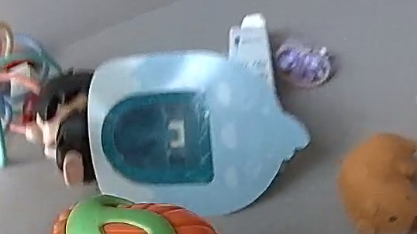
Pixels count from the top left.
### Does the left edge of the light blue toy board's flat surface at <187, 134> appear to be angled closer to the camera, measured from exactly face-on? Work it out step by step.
Normal (right, down, forward): [-0.25, 0.13, -0.96]
Result: No.

